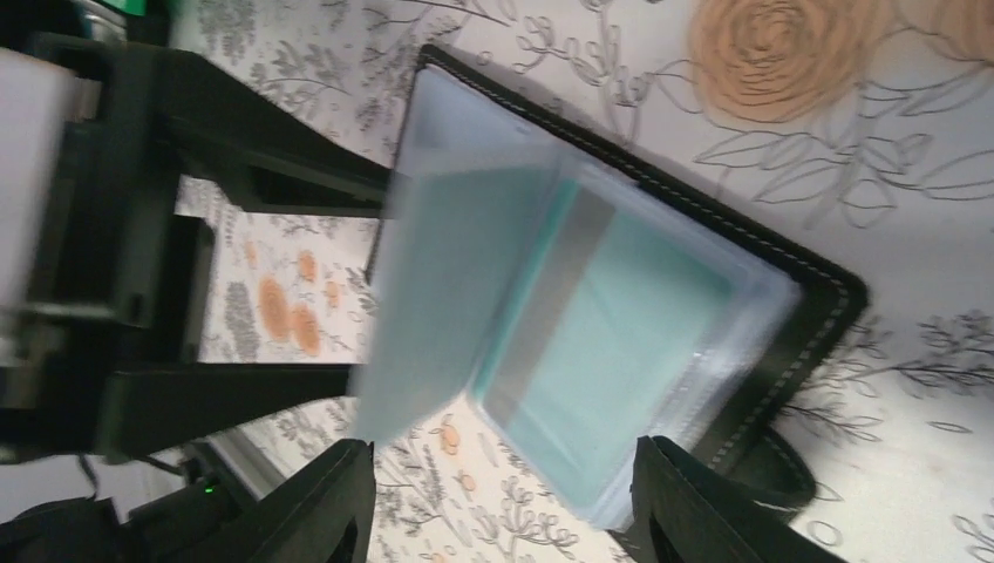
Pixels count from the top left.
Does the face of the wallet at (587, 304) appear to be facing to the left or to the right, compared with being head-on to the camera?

left

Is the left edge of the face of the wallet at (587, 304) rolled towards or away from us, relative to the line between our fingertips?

away

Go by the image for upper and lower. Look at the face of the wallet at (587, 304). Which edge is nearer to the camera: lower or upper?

upper

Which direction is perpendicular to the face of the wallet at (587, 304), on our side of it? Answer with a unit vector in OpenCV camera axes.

(-0.66, 0.12, -0.74)

